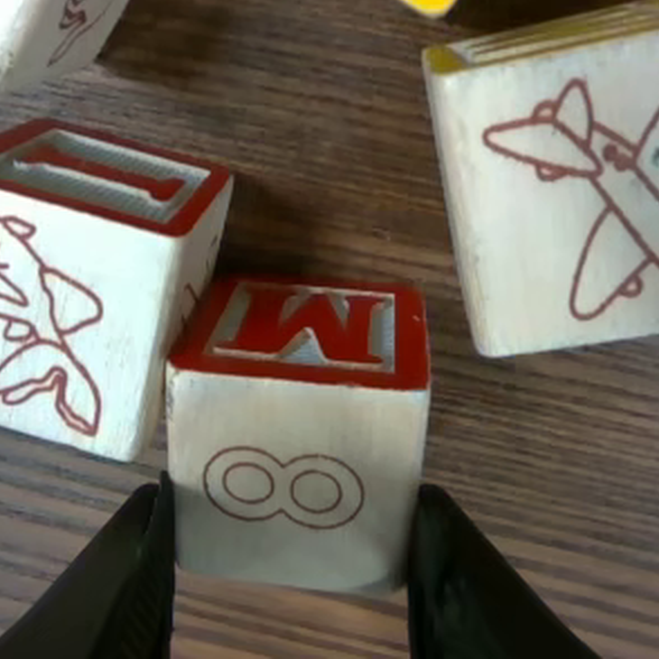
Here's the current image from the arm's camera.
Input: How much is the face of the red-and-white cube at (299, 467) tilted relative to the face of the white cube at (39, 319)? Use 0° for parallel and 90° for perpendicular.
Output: 1 deg
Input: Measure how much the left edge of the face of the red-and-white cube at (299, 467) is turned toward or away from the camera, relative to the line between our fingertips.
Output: Away by 6 deg
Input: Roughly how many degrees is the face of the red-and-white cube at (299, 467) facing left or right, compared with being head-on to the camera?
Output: Left by 7 deg
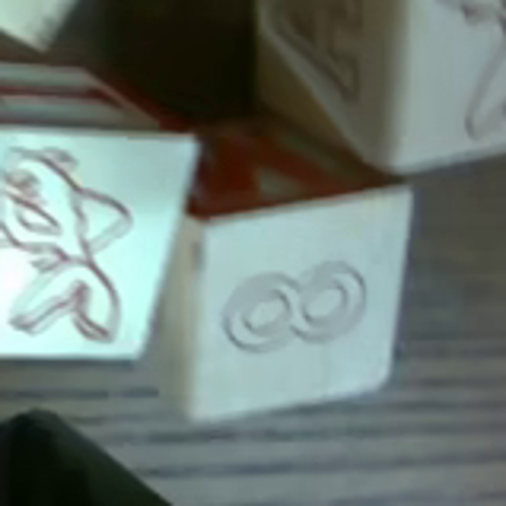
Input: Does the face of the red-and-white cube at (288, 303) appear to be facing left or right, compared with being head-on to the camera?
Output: Right
